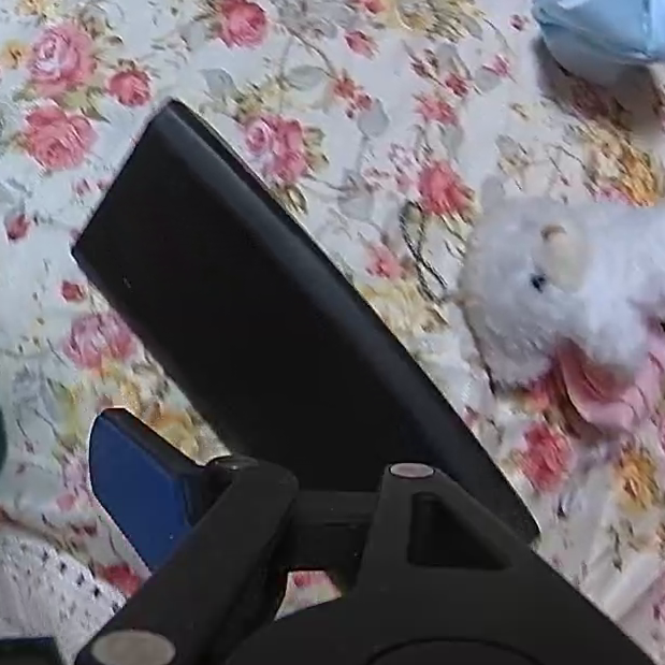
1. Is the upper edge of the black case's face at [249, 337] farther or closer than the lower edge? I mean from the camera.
closer
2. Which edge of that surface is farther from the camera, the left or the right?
left
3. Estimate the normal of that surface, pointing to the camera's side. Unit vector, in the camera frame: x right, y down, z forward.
[-0.46, 0.46, -0.76]
